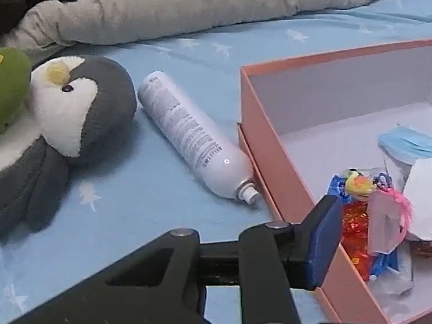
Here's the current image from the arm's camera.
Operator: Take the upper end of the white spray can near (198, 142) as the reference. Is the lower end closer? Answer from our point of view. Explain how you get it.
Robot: Ends: lower (256, 204); upper (144, 77)
Axis, upper to lower (right, down, forward): (0.59, 0.63, -0.51)
Result: Yes.
